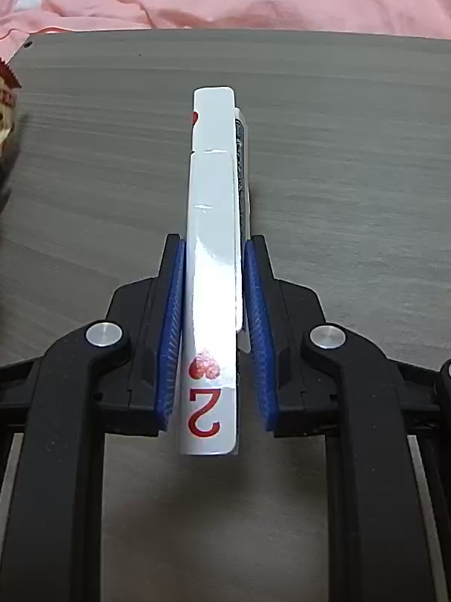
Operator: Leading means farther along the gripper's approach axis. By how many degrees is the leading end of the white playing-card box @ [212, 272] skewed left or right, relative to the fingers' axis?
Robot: Right by 3°
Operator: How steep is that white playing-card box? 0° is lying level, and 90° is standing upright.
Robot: 5°
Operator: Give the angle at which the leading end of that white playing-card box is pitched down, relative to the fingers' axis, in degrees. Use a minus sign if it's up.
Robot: -29
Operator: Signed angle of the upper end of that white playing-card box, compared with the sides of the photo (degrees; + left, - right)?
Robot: -3
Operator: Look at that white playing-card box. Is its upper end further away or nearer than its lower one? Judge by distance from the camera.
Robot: Further away
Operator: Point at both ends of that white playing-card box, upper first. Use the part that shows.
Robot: [221, 86] and [203, 456]
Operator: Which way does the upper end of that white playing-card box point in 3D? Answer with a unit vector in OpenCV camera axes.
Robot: x=0.03, y=-0.90, z=0.43
